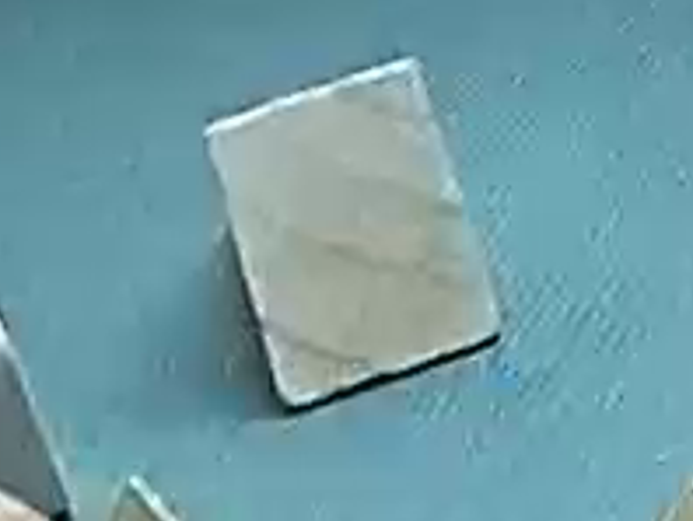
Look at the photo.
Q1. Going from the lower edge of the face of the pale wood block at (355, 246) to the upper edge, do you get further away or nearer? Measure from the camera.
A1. further away

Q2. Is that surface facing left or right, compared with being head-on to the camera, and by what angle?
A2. 4° left

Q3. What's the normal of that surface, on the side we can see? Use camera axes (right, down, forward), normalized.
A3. (-0.07, -0.28, -0.96)

